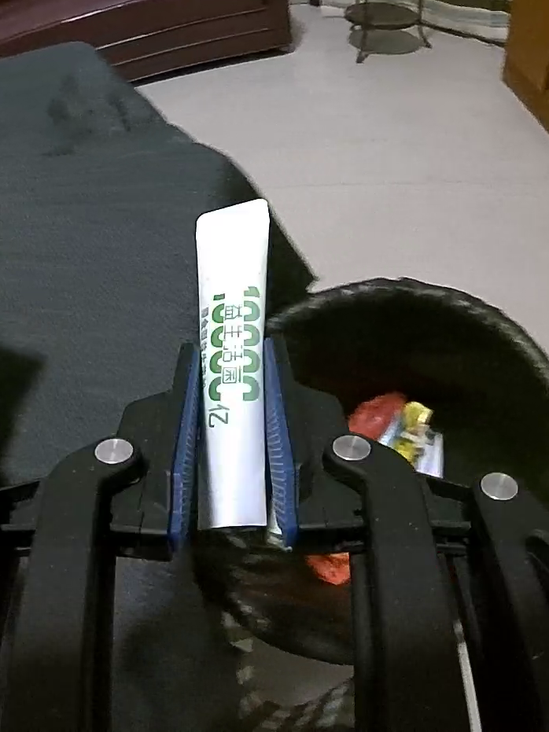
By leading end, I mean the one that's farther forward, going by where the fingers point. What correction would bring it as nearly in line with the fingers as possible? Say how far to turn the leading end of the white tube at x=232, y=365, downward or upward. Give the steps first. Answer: Ends: upper x=231, y=199; lower x=233, y=529
Axis, lower to upper (right, down, forward): (-0.05, -0.93, 0.38)
Fingers: (-0.08, -0.49, 0.86)
Result: turn it 38 deg down
